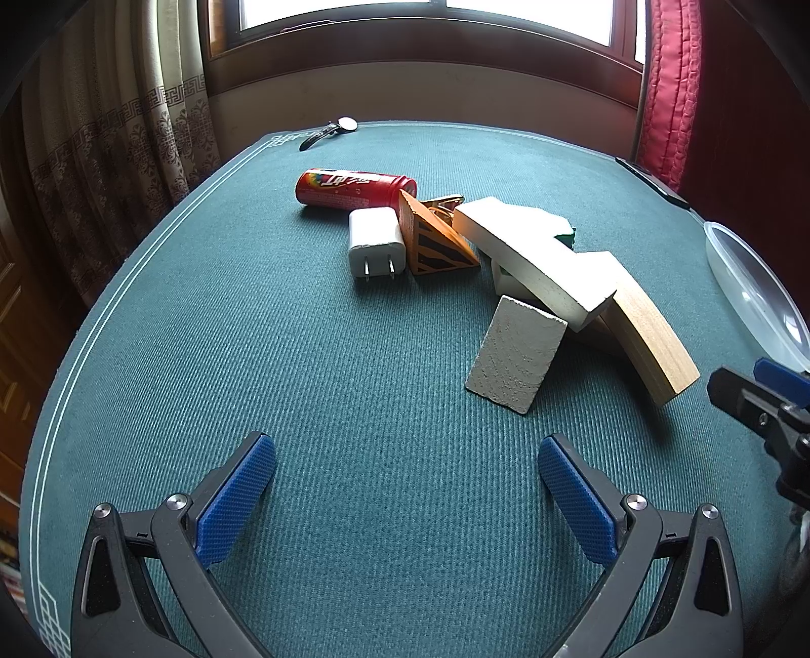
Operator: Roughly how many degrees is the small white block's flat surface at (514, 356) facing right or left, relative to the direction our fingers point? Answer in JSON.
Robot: {"direction": "left", "degrees": 21}
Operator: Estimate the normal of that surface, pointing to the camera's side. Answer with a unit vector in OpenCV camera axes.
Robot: [-0.34, 0.02, -0.94]
